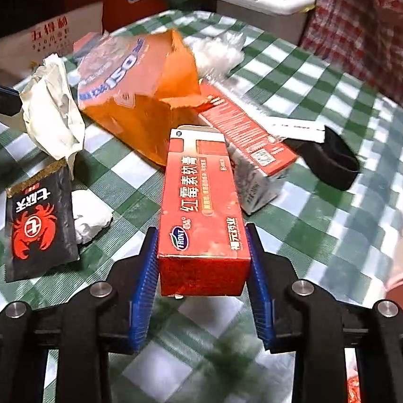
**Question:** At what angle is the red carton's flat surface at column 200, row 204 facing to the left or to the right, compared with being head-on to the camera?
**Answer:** right by 6°

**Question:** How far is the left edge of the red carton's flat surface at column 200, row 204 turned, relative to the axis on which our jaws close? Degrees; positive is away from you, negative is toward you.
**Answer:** -3

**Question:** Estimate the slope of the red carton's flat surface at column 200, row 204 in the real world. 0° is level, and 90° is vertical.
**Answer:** 17°

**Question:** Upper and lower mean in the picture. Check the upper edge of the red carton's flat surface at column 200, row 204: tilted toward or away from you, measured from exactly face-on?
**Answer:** away

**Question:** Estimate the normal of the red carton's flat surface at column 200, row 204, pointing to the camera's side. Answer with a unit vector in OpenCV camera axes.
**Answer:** (0.06, -0.77, -0.63)

